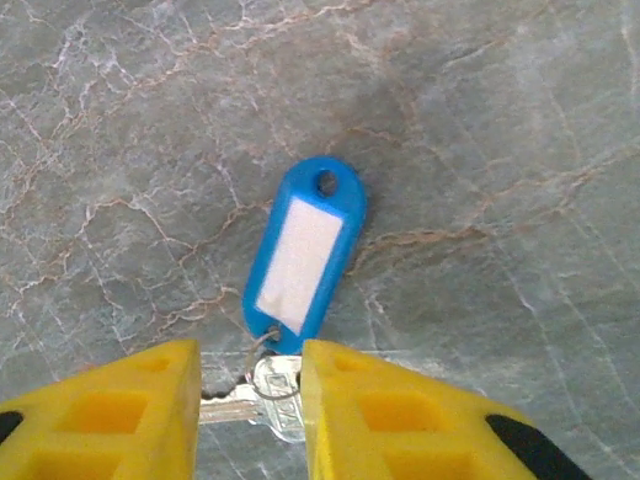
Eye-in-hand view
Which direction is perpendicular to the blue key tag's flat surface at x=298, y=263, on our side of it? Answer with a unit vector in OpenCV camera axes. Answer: x=-0.21, y=0.29, z=-0.93
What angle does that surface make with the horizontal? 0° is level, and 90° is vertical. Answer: 3°
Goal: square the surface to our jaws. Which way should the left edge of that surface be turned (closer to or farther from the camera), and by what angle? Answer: turn it closer to the camera by 20°
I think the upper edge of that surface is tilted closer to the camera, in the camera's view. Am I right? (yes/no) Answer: yes
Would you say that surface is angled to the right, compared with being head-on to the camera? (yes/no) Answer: no
